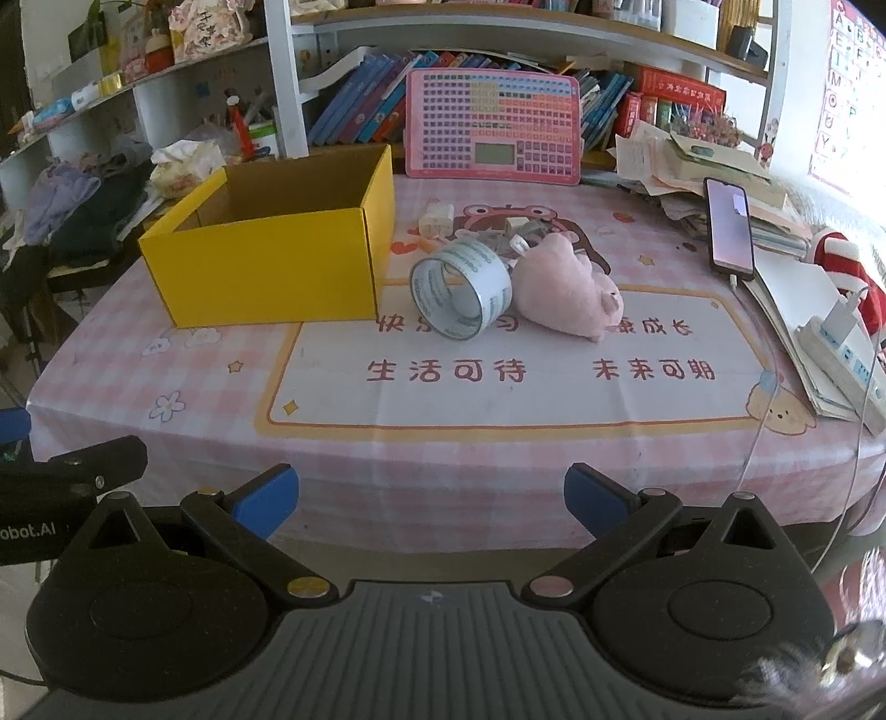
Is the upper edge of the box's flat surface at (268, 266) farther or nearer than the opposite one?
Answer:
nearer
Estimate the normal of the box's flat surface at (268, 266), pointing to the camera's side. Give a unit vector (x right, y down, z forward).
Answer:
[0.02, 0.70, -0.71]
